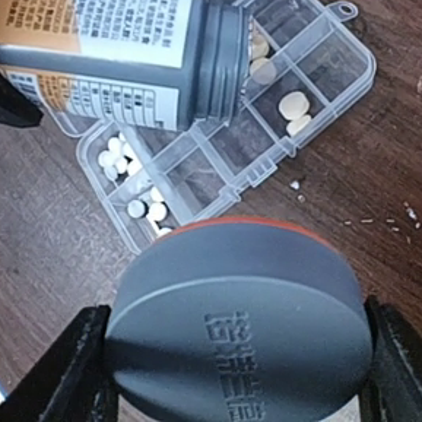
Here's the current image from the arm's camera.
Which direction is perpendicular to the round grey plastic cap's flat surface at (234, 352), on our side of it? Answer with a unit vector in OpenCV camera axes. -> (-0.04, 0.51, -0.86)
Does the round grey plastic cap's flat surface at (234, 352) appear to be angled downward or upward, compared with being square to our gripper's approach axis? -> Upward
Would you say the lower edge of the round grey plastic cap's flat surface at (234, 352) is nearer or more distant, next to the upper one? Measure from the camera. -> More distant
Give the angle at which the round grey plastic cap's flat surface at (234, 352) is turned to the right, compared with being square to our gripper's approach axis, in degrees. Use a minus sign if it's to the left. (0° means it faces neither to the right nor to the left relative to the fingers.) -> 0
